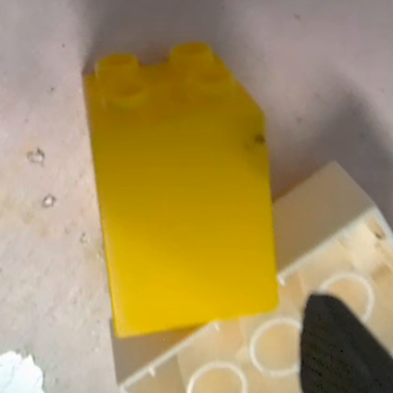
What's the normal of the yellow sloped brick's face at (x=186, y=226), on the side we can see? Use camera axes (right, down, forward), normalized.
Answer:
x=0.22, y=0.48, z=-0.85
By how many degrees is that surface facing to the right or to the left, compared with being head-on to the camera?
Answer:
14 degrees right.
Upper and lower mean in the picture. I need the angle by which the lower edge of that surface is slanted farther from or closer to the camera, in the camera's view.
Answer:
32 degrees farther.
